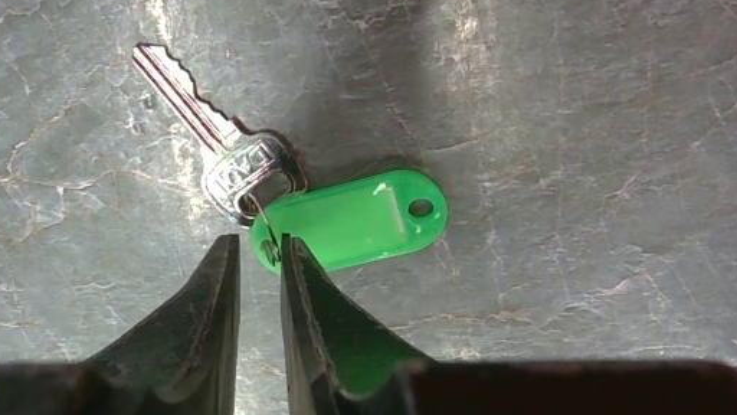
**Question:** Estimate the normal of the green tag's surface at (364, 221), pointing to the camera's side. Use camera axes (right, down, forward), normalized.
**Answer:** (0.03, 0.44, -0.90)

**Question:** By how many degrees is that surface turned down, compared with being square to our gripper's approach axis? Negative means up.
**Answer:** -27

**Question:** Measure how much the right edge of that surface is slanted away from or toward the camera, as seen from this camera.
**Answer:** 1 degree away.

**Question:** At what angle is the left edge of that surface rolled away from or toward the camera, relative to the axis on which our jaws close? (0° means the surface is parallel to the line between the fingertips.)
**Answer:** 7 degrees away.

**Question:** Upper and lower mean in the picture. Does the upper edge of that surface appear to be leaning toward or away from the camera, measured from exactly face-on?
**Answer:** Toward.

